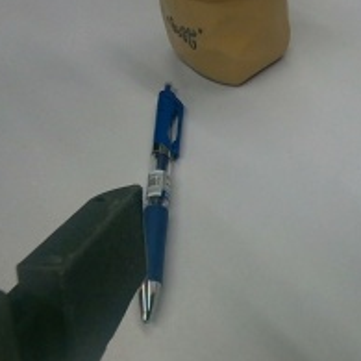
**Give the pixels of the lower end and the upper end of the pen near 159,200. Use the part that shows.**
148,321 and 170,84

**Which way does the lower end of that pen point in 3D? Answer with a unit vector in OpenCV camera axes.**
x=-0.04, y=0.79, z=-0.61

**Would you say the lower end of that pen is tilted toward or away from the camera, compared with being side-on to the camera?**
toward the camera

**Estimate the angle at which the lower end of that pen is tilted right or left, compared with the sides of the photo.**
5° left

